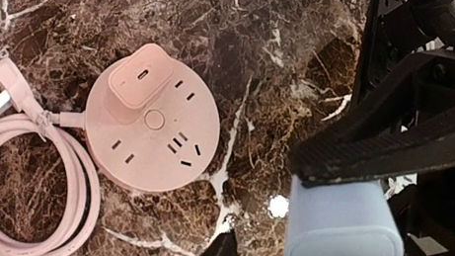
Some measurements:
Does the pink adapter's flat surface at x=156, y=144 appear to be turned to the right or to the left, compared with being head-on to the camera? right
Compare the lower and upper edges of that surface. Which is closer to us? lower
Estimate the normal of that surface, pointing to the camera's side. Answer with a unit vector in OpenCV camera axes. [0.40, -0.22, -0.89]
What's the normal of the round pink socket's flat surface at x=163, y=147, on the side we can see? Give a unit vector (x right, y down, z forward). [0.40, -0.22, -0.89]
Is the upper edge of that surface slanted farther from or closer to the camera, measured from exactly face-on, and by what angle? 10 degrees farther
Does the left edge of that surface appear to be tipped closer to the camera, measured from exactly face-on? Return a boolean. true
